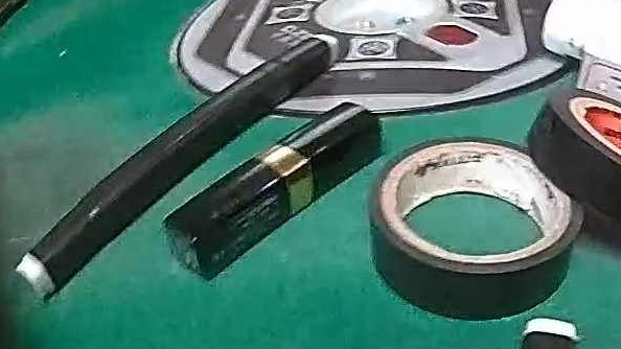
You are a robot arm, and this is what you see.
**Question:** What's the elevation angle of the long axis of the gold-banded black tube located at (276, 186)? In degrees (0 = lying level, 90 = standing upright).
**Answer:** 1°

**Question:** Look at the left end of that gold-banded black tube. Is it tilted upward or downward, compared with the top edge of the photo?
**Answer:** Down

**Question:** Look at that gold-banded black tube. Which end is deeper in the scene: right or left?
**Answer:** Right

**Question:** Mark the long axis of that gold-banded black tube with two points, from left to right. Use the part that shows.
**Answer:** (179, 261) and (379, 118)

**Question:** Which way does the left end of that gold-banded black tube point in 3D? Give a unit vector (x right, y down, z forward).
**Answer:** x=-0.72, y=0.50, z=-0.48

